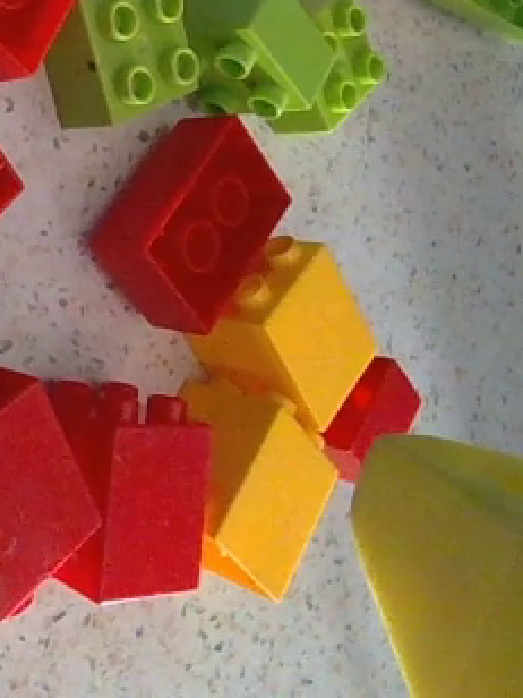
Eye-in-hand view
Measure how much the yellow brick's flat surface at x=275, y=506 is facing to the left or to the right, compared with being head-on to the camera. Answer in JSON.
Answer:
{"direction": "right", "degrees": 53}
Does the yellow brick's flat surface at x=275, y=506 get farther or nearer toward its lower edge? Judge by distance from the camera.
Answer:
farther
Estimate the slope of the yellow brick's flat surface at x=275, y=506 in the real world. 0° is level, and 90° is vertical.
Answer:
0 deg
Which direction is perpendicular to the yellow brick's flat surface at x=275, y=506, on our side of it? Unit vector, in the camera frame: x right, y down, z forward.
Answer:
x=0.78, y=0.13, z=-0.61
